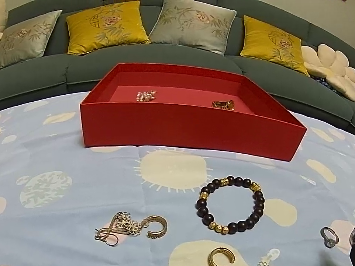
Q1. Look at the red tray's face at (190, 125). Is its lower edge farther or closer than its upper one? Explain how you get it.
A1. Normal (right, down, forward): (0.06, 0.47, -0.88)
Result: farther

